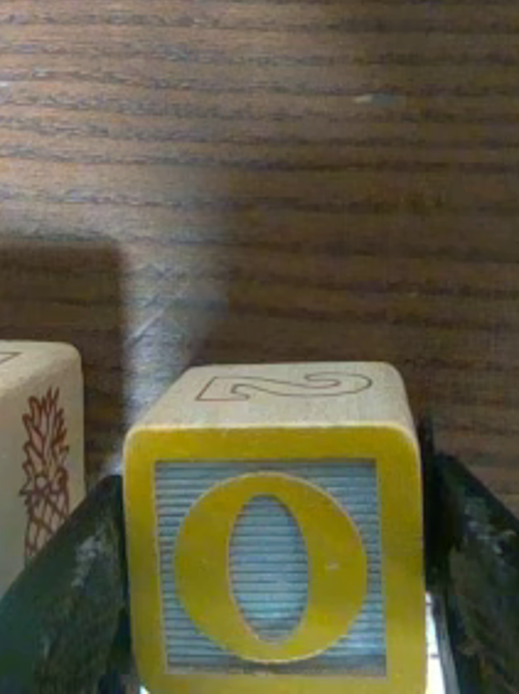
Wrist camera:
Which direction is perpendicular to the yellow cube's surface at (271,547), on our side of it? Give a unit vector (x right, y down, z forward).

[-0.06, 0.12, -0.99]

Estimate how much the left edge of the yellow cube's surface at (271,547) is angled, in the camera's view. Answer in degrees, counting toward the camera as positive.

-3

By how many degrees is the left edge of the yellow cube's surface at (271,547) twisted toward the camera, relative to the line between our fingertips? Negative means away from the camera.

-3

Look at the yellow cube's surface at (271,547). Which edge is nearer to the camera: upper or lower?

upper

